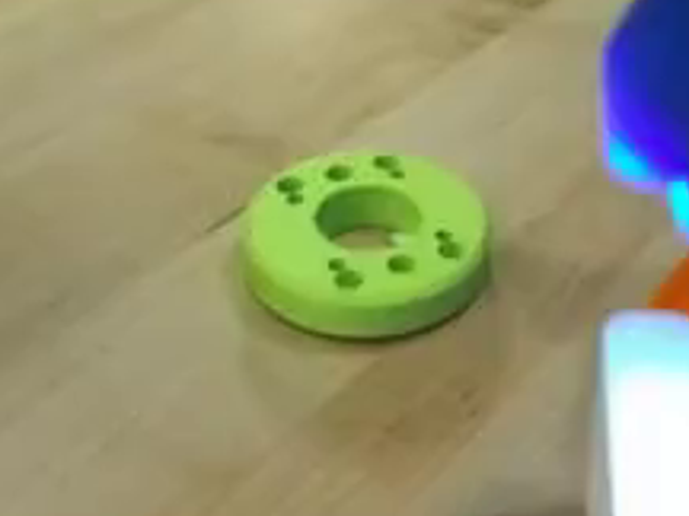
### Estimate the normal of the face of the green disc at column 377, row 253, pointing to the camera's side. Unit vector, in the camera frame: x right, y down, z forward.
x=-0.03, y=-0.75, z=-0.66

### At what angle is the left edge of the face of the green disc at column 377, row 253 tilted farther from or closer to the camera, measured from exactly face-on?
1° farther from the camera

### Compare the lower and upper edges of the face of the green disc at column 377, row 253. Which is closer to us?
the lower edge

